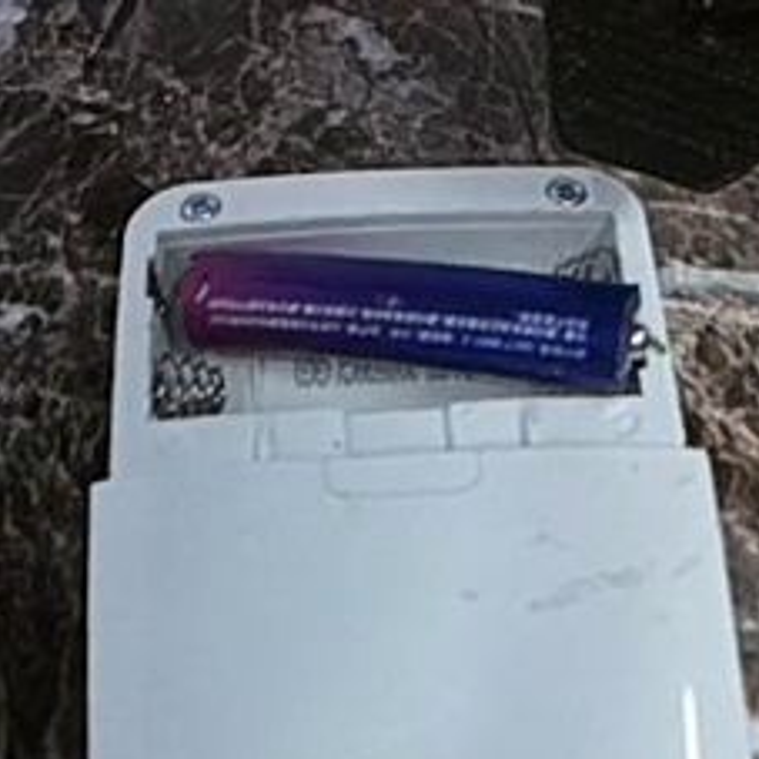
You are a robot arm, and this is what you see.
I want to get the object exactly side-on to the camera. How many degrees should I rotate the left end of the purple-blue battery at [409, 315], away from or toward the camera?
turn it 8 degrees toward the camera
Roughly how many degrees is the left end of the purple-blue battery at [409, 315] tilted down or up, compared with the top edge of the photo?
6 degrees up
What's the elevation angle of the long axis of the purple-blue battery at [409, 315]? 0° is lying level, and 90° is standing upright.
4 degrees
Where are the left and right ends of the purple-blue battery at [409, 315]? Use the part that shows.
[181, 296] and [635, 345]
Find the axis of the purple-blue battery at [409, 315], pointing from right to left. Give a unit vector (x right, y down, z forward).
[-0.98, -0.12, 0.15]
